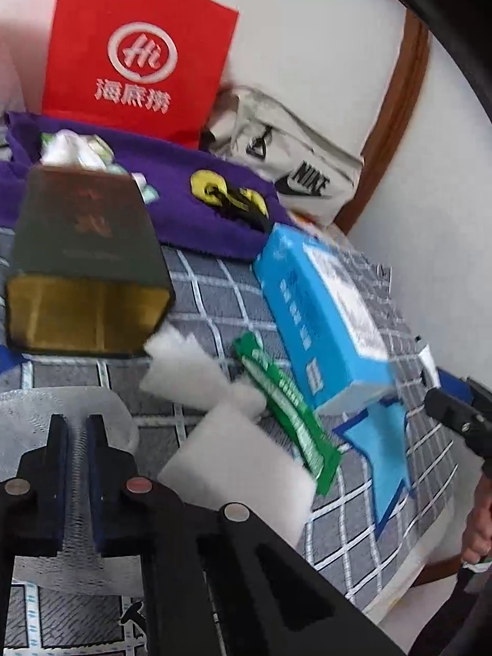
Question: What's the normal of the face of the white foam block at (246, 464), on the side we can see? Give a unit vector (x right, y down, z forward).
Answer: x=0.53, y=-0.67, z=-0.52

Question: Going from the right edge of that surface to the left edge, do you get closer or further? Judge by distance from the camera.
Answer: closer

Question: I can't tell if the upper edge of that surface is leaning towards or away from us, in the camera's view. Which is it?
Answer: away from us

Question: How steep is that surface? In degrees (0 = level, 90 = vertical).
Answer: 6 degrees

